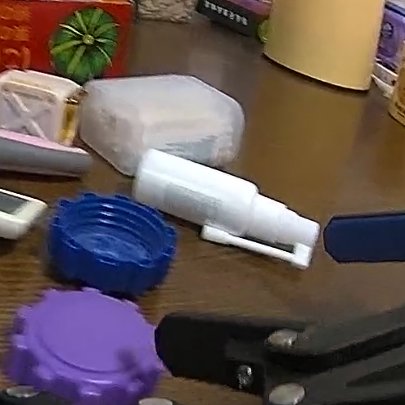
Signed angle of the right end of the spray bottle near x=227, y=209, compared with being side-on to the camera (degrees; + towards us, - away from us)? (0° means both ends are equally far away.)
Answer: -5
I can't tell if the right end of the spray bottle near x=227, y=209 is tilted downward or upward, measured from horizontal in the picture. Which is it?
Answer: Down.
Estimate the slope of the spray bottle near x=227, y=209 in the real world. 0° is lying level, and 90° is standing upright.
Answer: 7°.
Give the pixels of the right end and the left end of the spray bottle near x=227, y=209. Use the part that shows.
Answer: x=314, y=252 and x=137, y=168
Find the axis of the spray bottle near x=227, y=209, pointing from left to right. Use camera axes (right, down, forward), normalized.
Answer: [0.92, 0.40, 0.04]
